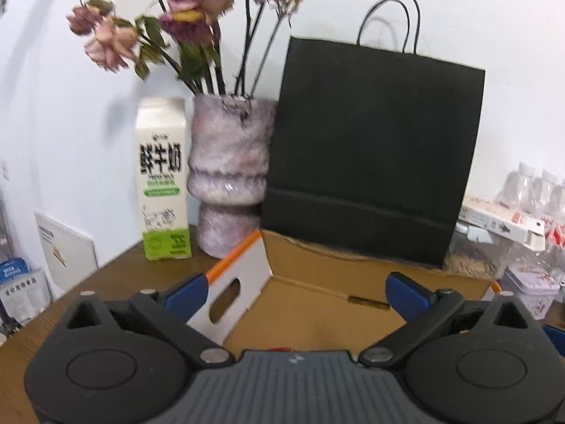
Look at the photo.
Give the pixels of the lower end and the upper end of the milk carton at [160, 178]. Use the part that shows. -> [167, 259] and [161, 97]
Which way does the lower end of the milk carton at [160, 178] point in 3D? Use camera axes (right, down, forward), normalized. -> x=-0.07, y=0.94, z=0.33
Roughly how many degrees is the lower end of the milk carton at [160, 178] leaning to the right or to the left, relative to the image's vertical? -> To the right by 2 degrees
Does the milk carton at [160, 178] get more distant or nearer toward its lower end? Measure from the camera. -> More distant
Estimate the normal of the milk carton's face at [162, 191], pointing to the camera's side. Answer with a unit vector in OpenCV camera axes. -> x=0.38, y=0.36, z=-0.85
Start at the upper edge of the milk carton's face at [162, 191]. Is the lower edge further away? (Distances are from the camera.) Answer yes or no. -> Yes
